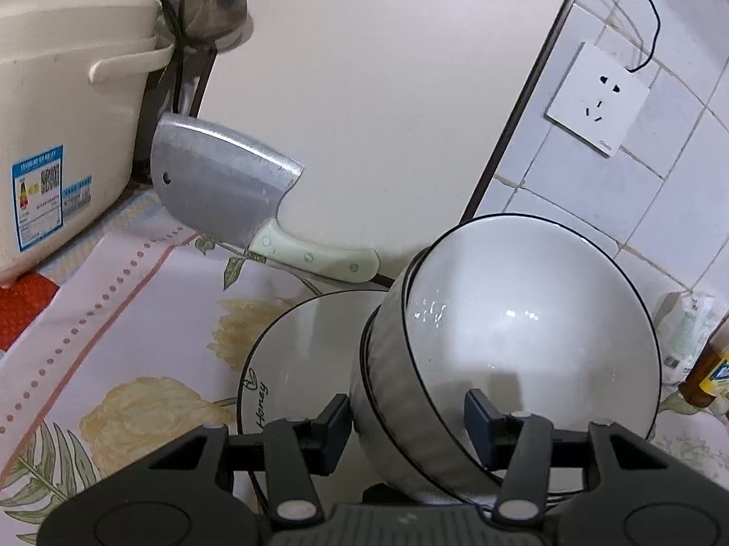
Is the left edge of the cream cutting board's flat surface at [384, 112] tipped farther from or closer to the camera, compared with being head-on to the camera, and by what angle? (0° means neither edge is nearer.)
farther from the camera by 3°
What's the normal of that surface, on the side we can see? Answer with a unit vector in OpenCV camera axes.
x=-0.10, y=0.39, z=-0.91
